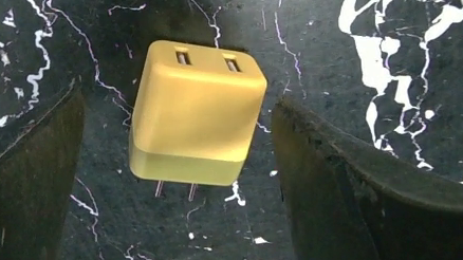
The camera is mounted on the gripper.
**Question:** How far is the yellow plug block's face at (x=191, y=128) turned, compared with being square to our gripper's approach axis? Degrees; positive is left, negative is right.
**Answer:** -9

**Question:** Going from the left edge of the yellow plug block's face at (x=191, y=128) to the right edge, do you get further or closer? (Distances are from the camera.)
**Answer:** further

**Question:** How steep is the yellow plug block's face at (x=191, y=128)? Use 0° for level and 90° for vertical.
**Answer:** 6°

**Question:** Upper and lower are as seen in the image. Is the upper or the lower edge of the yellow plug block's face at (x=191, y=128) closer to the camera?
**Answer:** upper

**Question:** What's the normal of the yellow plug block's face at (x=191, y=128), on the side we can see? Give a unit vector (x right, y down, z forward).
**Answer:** (0.23, 0.51, -0.83)

